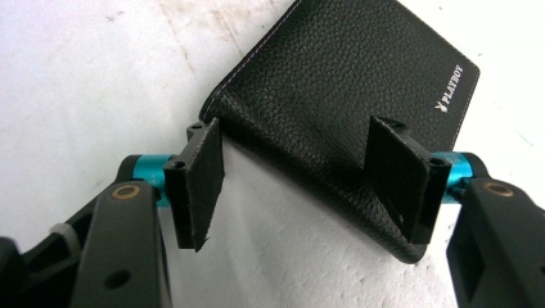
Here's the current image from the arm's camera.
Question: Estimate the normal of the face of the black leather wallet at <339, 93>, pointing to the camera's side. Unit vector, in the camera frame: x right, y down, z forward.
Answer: [0.29, -0.29, -0.91]

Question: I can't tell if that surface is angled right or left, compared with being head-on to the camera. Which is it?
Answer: right

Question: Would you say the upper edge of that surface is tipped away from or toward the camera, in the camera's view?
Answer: away

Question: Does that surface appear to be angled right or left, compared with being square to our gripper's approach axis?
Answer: right

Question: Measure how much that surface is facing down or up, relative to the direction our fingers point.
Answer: up by 35°

